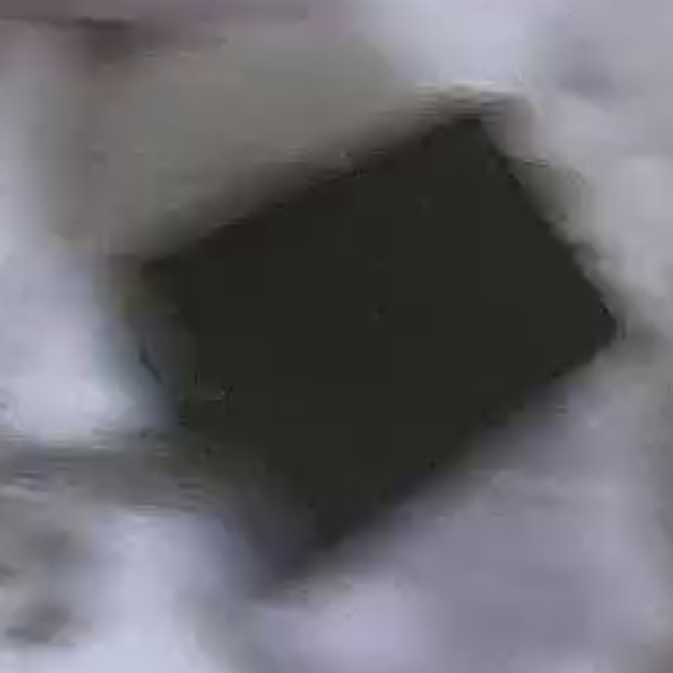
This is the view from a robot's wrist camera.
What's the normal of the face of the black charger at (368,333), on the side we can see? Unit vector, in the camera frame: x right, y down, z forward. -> x=0.22, y=-0.33, z=-0.92
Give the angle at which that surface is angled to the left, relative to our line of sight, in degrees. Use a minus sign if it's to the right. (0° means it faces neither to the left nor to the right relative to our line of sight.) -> -14
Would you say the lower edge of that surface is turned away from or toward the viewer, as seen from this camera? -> toward the viewer
